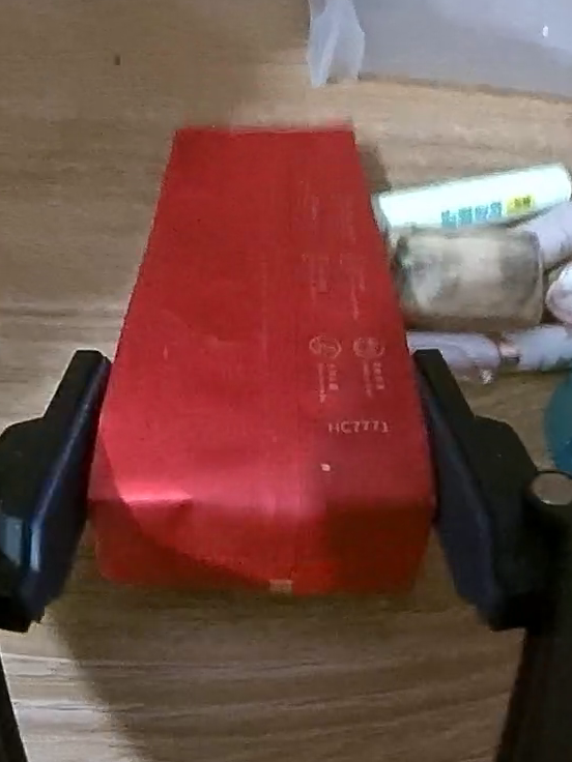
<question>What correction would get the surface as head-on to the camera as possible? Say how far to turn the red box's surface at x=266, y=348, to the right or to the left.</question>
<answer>turn it 1 deg right</answer>
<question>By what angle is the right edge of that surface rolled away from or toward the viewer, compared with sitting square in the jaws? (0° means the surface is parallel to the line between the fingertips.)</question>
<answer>2 deg toward</answer>
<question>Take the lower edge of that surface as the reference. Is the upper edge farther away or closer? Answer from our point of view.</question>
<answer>farther away</answer>
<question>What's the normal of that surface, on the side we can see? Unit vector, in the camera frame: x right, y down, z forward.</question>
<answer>(0.01, -0.64, -0.76)</answer>
